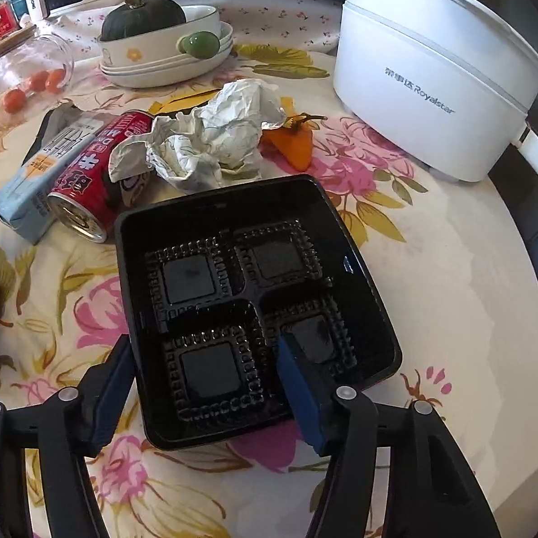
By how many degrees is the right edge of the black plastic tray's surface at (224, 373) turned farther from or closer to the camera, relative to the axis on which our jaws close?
2° closer to the camera
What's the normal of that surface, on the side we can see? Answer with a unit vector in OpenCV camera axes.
x=0.16, y=-0.42, z=-0.89
